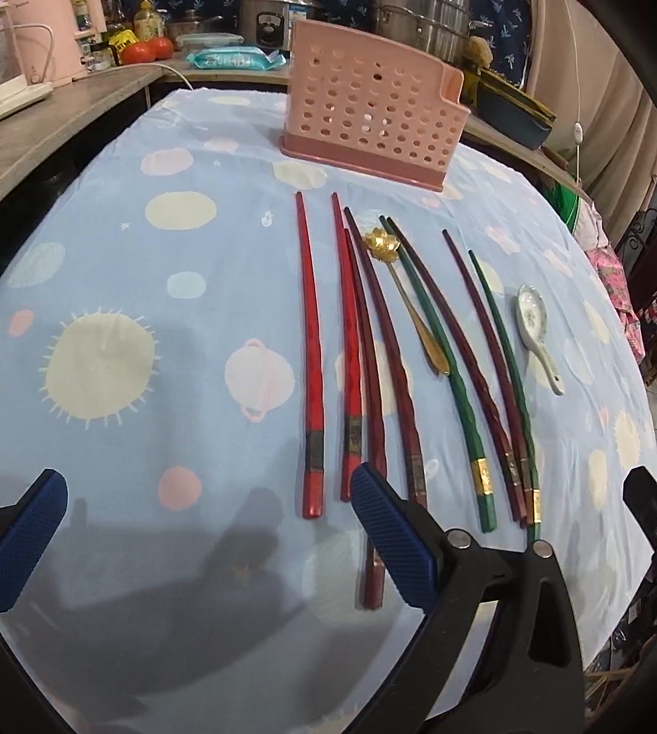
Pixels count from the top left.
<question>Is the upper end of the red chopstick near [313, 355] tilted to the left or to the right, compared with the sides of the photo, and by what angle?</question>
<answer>to the left by 2 degrees</answer>
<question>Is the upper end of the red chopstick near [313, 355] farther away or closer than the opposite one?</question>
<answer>farther away</answer>
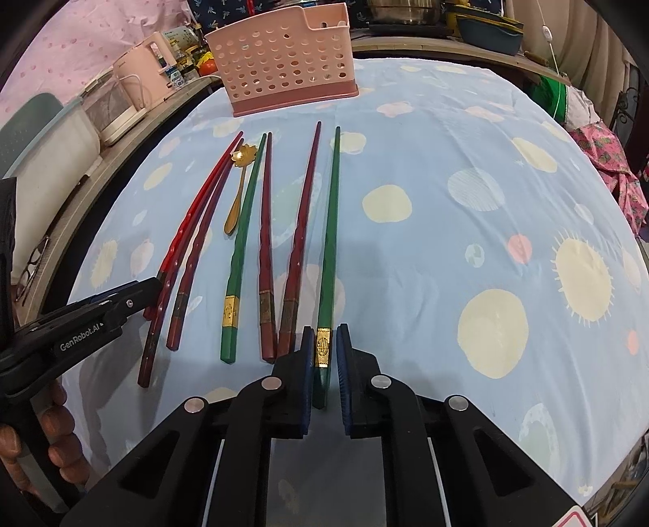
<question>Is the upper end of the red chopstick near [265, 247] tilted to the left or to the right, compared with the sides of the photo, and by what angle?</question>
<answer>0 degrees</answer>
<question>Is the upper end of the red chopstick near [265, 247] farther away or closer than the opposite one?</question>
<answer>farther away</answer>
